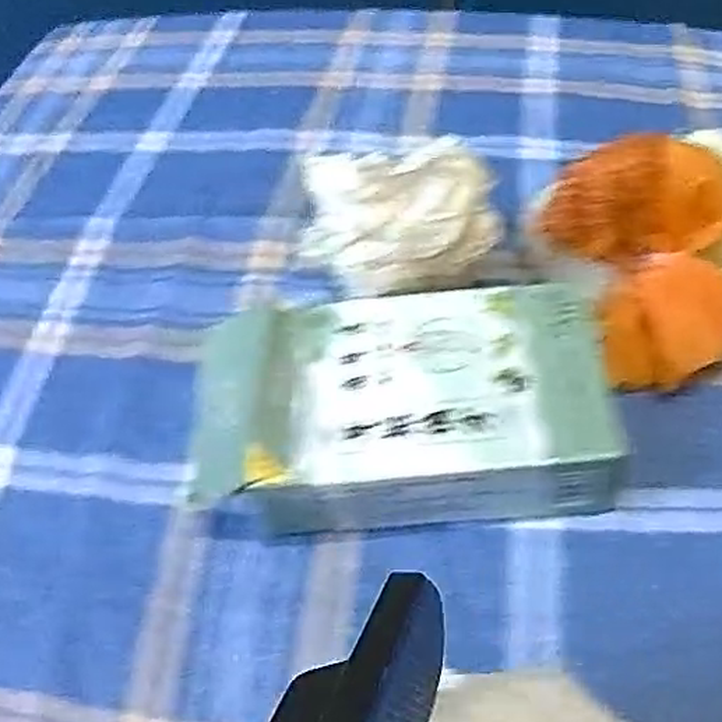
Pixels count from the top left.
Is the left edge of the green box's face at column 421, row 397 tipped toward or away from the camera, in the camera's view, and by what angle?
5° away from the camera.
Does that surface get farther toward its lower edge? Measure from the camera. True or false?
False.
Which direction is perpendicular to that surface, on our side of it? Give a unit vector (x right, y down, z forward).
x=-0.13, y=-0.64, z=-0.76
